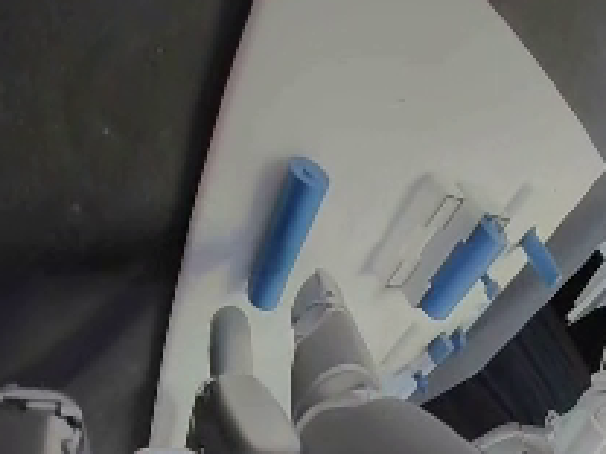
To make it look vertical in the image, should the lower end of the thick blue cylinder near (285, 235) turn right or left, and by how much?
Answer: turn it right by 22°
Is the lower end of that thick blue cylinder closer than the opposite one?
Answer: no
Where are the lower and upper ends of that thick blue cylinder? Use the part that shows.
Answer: (257, 307) and (315, 162)
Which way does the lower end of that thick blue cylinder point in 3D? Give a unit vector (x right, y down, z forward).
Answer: (-0.40, 0.75, 0.53)
